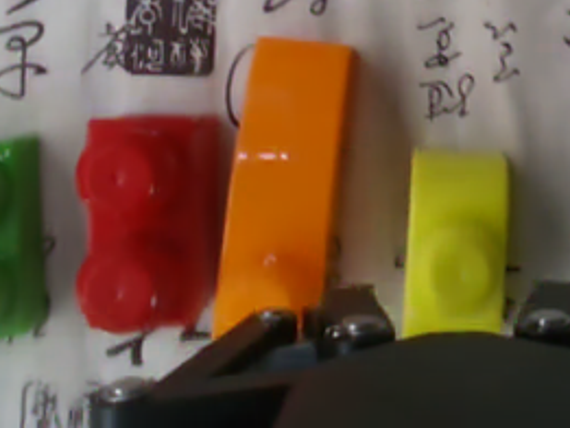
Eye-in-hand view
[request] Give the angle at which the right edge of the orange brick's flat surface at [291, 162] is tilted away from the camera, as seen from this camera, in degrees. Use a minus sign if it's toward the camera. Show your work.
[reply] Normal (right, down, forward): (-0.09, -0.13, -0.99)
Result: -5
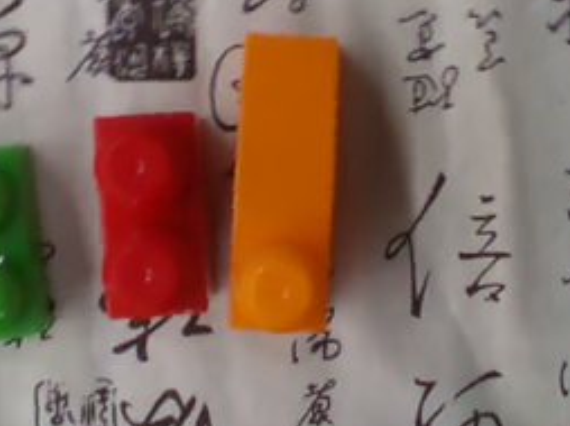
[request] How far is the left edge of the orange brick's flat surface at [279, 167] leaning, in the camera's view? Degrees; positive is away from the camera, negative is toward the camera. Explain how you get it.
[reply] Normal (right, down, forward): (0.04, -0.19, -0.98)
Result: -2
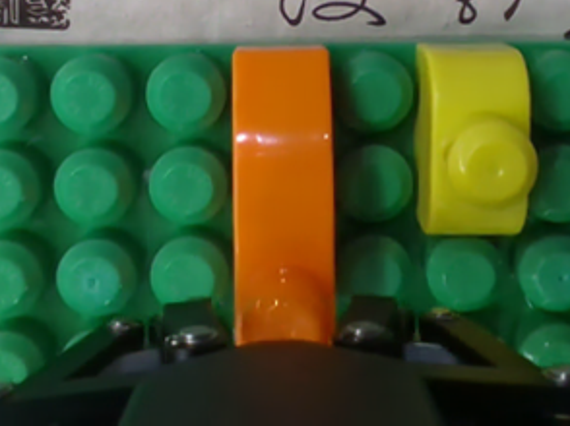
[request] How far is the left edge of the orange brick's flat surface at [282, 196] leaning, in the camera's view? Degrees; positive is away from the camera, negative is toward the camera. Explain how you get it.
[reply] Normal (right, down, forward): (-0.03, 0.09, -1.00)
Result: 2
